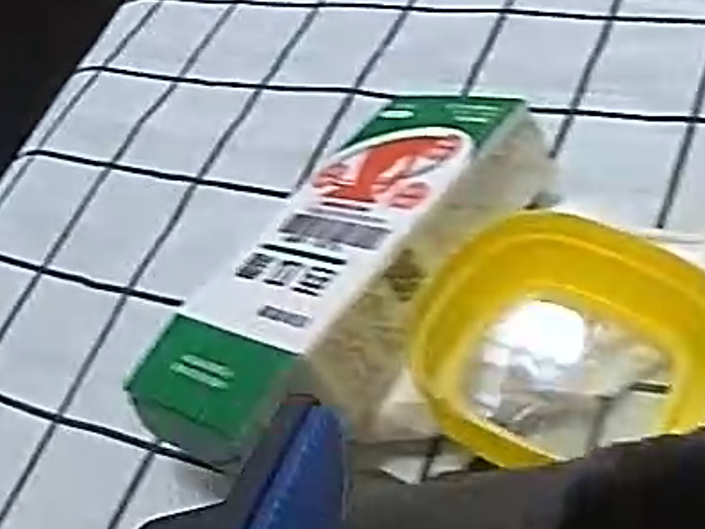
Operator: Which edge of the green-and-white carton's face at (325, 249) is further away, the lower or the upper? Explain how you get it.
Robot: Normal (right, down, forward): x=-0.43, y=-0.72, z=-0.54
Result: upper
